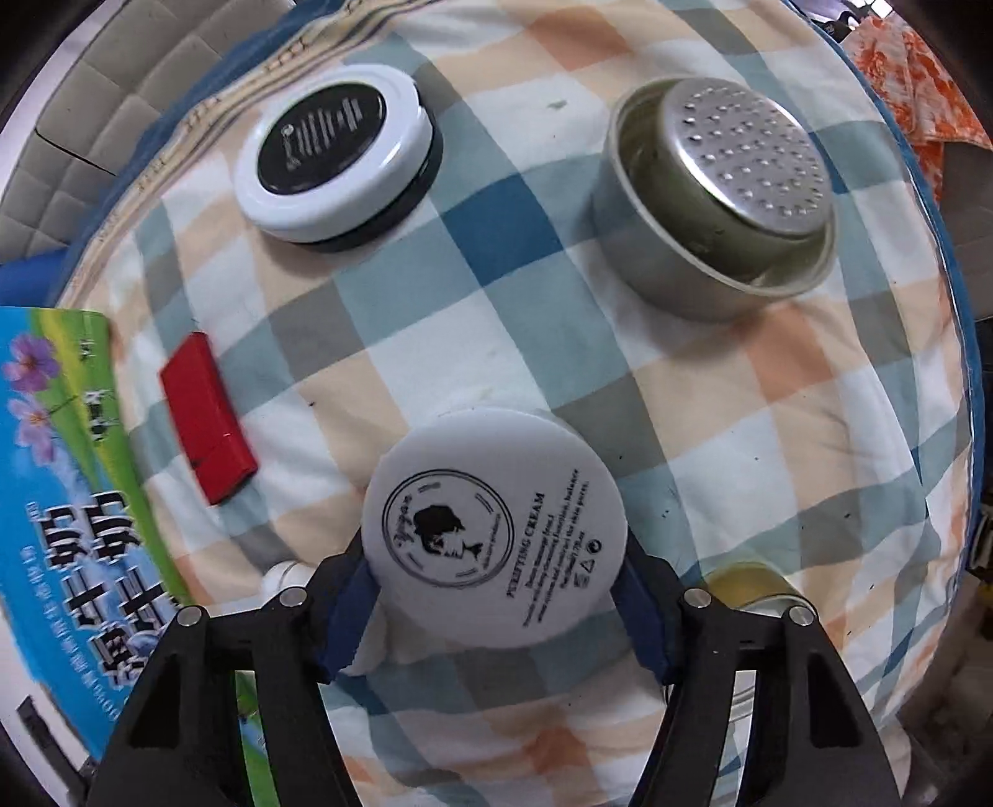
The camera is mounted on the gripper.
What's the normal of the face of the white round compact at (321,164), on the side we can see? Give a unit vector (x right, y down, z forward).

[-0.07, 0.09, -0.99]

